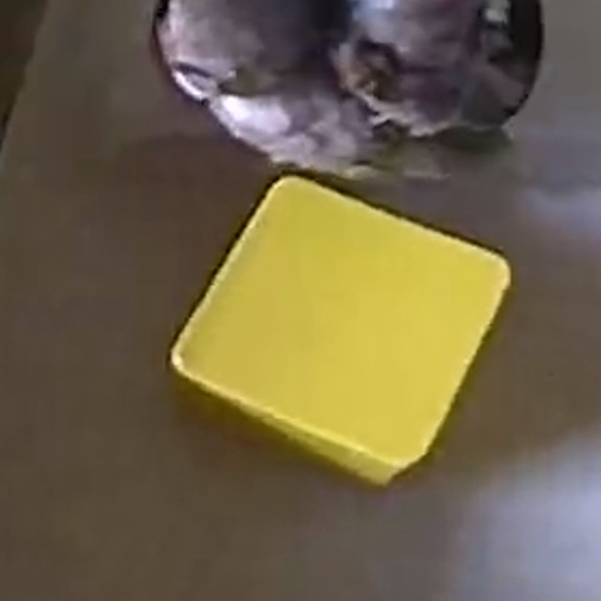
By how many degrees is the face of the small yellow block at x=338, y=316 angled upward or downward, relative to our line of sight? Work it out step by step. Normal (right, down, forward): x=0.06, y=-0.25, z=-0.97
Result: up by 14°
